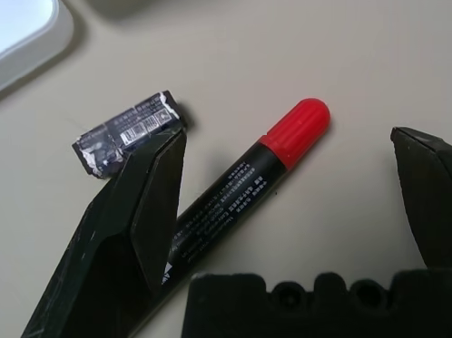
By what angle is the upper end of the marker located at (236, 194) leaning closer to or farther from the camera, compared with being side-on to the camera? farther by 8 degrees
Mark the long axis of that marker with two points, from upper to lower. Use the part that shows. (321, 100) and (139, 300)
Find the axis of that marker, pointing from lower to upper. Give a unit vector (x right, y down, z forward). (0.68, -0.72, 0.15)
